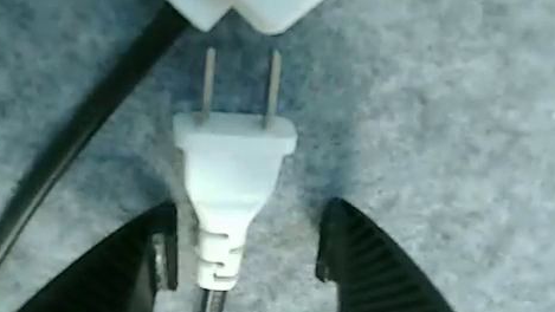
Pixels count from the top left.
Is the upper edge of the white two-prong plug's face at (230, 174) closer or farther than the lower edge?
Closer.
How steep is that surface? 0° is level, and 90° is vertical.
5 degrees.
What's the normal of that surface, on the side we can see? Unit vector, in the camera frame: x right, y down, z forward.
(0.13, 0.46, -0.88)
